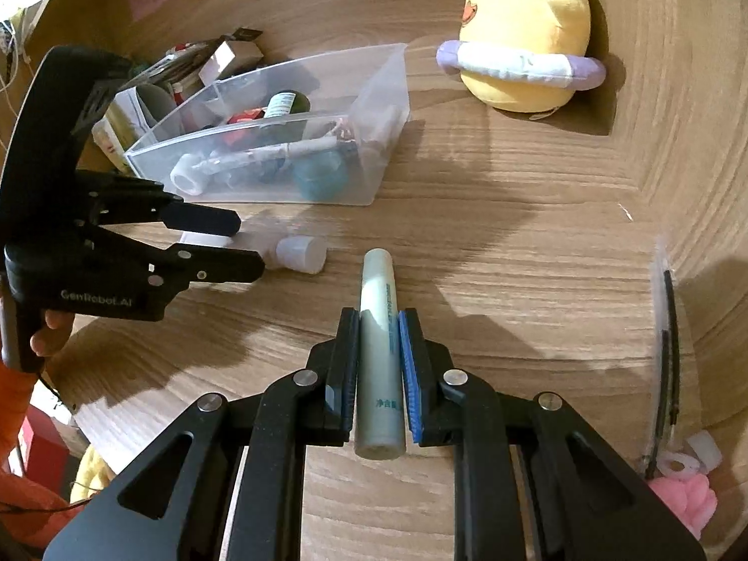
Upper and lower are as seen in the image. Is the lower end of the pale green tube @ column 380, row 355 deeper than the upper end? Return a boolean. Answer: False
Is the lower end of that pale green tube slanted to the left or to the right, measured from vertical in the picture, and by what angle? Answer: Right by 1°.
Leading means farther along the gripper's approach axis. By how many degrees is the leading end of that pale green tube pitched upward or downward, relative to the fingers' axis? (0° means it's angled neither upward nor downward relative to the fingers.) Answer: Up by 16°.
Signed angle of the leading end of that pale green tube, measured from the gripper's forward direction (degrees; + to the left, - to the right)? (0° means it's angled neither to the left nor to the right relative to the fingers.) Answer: 0
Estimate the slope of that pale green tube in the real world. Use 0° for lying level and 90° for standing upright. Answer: 16°.
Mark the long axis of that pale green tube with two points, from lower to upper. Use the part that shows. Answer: column 381, row 460 and column 378, row 248
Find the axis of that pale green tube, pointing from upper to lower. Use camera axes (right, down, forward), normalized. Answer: (0.00, 0.62, -0.79)
